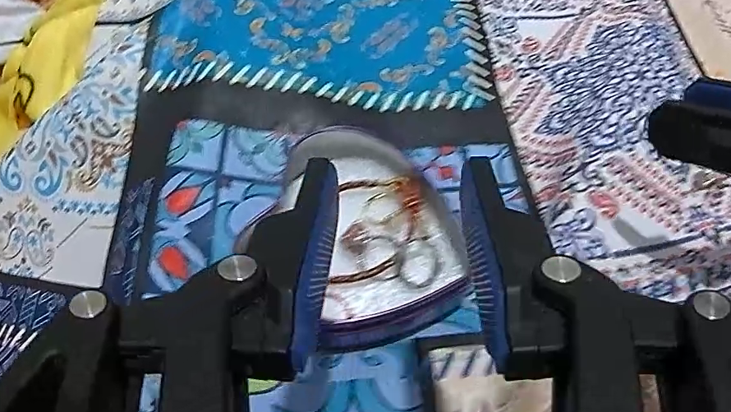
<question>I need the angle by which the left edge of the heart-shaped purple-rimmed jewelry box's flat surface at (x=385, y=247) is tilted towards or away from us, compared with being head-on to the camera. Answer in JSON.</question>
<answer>{"direction": "away", "degrees": 3}</answer>
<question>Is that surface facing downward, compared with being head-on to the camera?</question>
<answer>no</answer>
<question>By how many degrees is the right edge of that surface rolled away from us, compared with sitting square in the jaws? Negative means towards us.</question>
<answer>-2</answer>
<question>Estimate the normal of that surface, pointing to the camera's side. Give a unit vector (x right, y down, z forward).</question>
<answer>[-0.08, -0.50, -0.86]</answer>
